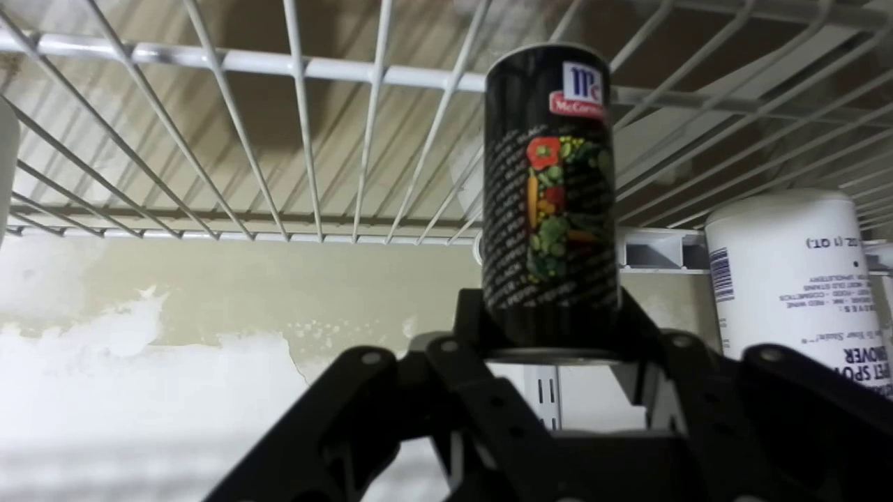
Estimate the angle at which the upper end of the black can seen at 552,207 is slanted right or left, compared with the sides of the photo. 1° left
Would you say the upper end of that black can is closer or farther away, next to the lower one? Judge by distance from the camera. farther away
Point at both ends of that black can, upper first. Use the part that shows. 549,43 and 554,362
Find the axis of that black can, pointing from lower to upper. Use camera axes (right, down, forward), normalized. [0.03, -0.98, 0.22]
